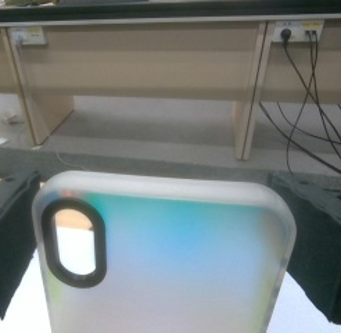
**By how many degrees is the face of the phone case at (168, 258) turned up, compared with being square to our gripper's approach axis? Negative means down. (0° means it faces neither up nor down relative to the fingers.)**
-4

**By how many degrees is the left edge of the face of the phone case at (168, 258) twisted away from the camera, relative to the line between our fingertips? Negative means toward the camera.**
7

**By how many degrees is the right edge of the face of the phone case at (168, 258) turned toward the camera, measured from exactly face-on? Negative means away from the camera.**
-1

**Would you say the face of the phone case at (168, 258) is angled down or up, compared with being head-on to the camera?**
down

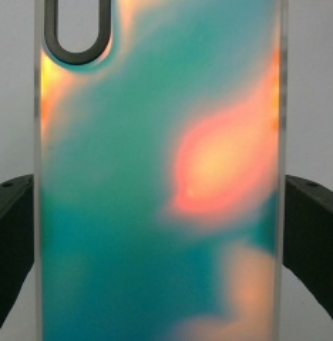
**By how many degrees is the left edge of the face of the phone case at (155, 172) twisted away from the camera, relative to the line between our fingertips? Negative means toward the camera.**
0

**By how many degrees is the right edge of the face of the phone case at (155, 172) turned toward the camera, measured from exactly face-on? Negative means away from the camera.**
-4

